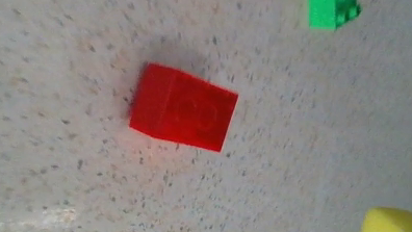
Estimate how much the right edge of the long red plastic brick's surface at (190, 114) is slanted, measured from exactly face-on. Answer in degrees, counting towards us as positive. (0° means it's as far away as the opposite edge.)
-46
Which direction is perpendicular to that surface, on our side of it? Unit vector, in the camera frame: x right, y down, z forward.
(0.72, 0.28, -0.64)
